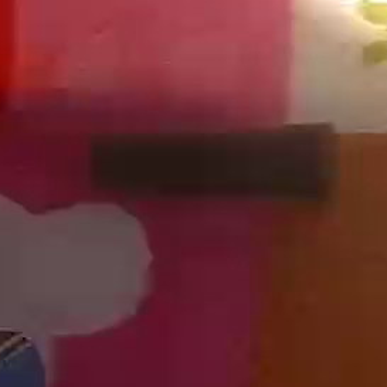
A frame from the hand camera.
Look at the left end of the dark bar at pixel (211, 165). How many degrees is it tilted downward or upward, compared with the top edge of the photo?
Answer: 0°
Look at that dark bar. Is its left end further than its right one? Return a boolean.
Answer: true
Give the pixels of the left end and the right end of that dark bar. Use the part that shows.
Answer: (85, 165) and (338, 165)
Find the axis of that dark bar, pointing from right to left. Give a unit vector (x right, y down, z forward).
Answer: x=-0.96, y=0.00, z=0.28
